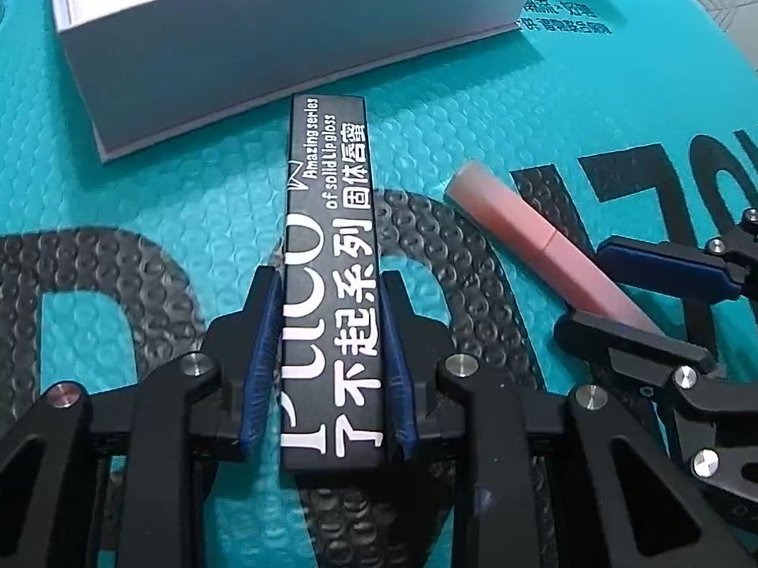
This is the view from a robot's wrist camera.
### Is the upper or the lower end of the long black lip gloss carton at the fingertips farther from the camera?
The upper end.

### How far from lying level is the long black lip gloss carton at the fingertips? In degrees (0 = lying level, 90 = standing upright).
2 deg.

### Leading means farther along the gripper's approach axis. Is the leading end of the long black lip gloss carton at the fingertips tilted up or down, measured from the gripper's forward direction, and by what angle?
38 deg up.

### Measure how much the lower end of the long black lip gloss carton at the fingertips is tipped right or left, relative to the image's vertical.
3 deg right.

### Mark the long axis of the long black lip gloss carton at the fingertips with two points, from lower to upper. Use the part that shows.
column 339, row 471 and column 321, row 94

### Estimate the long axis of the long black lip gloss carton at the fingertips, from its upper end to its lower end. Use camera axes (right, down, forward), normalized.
(0.10, 0.93, -0.36)

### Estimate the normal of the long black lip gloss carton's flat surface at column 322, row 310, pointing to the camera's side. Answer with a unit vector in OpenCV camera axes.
(0.16, -0.36, -0.92)

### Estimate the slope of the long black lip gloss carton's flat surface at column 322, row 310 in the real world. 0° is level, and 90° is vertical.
3 deg.

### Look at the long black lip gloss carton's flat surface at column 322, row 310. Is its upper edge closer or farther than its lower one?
Farther.

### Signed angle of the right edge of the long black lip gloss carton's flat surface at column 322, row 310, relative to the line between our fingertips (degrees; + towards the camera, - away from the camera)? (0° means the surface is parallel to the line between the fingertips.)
-2

